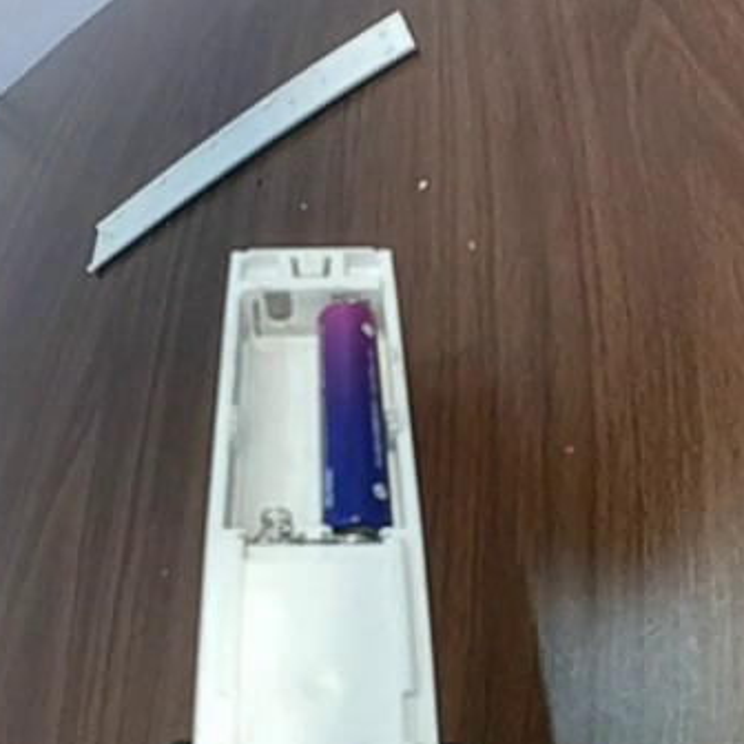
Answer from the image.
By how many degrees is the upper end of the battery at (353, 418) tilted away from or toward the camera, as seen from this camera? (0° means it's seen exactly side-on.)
38° away
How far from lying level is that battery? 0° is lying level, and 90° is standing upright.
3°
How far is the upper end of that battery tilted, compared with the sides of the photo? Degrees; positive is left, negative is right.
1
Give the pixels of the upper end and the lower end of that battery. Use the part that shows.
(350, 301) and (355, 535)
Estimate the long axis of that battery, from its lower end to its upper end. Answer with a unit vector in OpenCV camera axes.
[-0.03, -0.77, 0.64]
